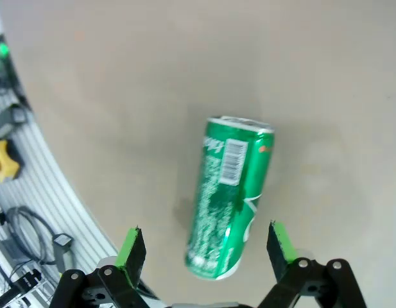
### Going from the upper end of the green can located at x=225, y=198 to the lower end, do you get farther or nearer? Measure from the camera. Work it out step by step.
Ends: lower x=208, y=279; upper x=239, y=117
Axis, upper to lower (right, down, forward): (-0.13, 0.96, 0.23)
Result: farther

